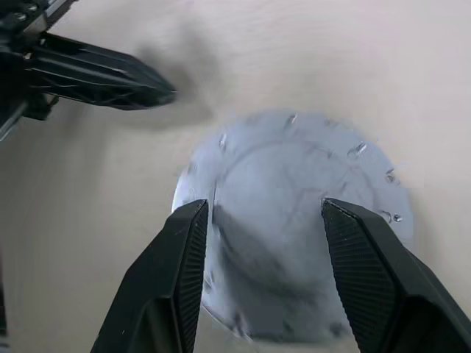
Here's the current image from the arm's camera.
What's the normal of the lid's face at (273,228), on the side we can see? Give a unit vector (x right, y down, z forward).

x=-0.11, y=-0.42, z=-0.90

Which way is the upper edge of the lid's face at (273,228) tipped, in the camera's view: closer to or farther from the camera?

farther

